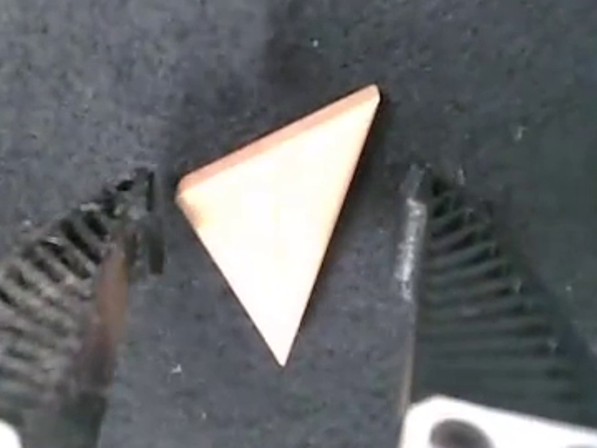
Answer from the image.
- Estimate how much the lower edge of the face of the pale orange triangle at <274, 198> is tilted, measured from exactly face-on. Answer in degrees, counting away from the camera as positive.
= 22
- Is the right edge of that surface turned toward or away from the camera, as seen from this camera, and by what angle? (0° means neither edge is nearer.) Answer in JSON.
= {"direction": "toward", "degrees": 5}
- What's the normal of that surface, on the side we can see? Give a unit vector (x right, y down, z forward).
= (-0.05, 0.40, -0.92)
